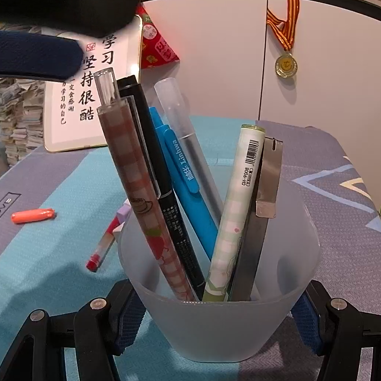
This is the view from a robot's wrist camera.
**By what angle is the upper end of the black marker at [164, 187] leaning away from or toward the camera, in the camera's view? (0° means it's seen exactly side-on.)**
toward by 20 deg

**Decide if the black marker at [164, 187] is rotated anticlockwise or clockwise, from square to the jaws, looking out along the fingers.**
anticlockwise

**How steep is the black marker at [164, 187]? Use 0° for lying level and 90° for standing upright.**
69 deg

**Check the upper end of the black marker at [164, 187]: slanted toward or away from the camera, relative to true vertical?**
away

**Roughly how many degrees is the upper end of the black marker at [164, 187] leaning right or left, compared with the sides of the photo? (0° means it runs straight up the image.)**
left by 17 deg

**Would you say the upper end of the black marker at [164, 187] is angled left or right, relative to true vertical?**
left

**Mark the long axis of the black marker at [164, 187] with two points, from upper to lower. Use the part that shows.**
[133, 75] and [203, 298]

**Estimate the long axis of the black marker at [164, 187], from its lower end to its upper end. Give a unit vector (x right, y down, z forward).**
x=-0.26, y=-0.92, z=-0.30

